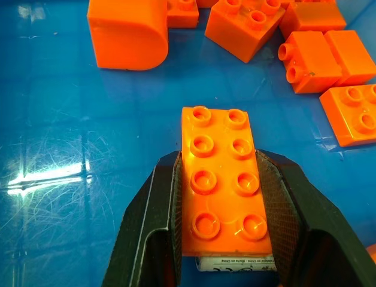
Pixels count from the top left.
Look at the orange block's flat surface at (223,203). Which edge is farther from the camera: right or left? The right edge.
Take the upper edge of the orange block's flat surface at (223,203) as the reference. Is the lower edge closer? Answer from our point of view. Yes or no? Yes.
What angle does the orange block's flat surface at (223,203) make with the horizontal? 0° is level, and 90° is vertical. 10 degrees.
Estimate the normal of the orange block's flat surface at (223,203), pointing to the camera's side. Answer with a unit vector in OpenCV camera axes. x=0.10, y=-0.52, z=-0.85
